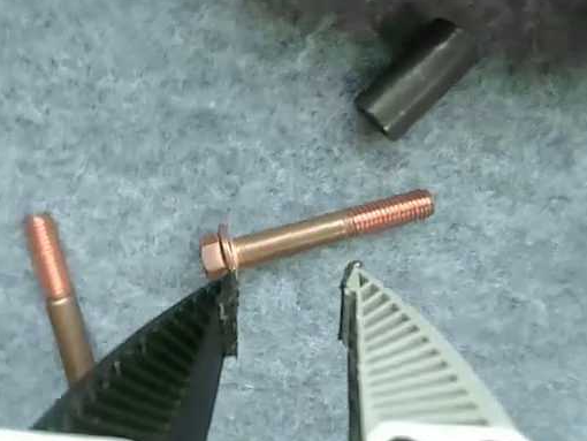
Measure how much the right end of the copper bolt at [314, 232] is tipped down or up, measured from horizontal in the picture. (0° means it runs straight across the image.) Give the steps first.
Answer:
Ends: right [433, 199]; left [202, 263]
Result: up by 15°
